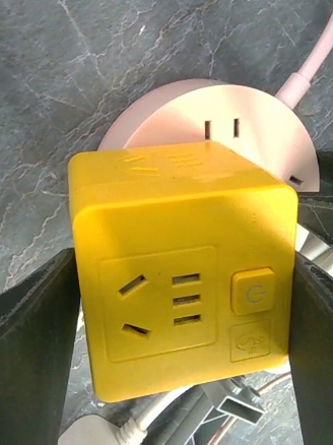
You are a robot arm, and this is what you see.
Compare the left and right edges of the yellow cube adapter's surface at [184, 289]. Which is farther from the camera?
right
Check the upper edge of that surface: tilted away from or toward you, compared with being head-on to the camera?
toward
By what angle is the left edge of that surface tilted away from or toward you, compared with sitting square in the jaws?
13° toward
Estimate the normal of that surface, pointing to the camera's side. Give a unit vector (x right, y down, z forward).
[0.18, 0.38, -0.91]
